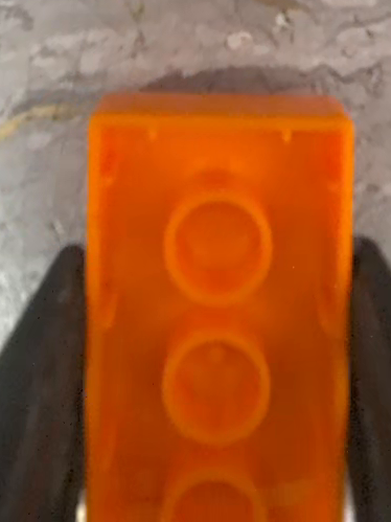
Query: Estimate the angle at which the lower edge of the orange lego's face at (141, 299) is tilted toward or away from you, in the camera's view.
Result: Away by 22°.
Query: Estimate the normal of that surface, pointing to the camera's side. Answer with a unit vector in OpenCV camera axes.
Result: (0.00, 0.34, -0.94)
